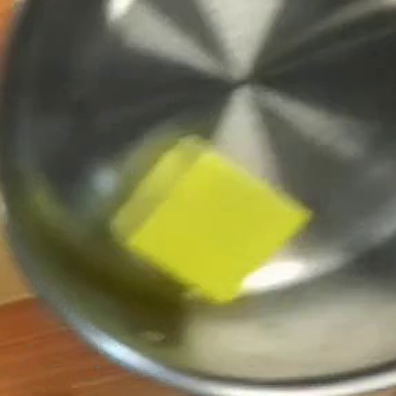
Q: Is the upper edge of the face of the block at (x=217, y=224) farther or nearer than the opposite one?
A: nearer
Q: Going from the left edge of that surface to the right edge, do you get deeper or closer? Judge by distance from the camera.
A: deeper
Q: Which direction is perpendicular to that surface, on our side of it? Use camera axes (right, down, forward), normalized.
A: [0.17, 0.20, -0.96]
